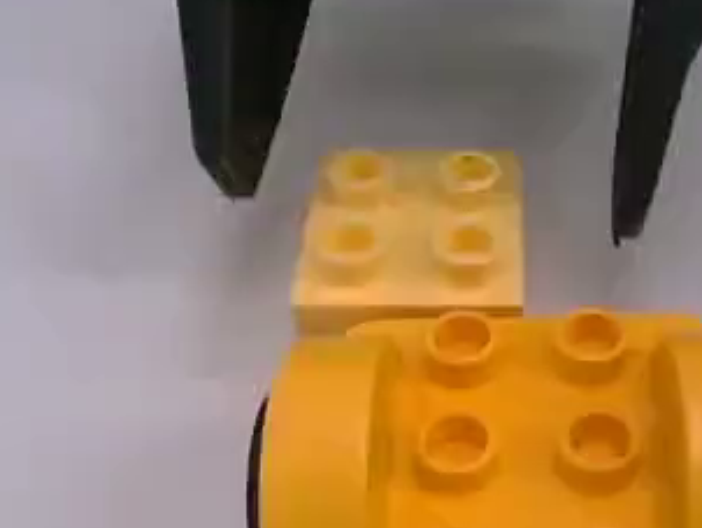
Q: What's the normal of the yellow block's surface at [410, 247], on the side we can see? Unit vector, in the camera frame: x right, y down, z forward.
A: x=-0.17, y=-0.74, z=-0.65
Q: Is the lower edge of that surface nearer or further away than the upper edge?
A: Nearer.
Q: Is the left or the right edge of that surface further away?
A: Left.
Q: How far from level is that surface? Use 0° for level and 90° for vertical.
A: 4°.
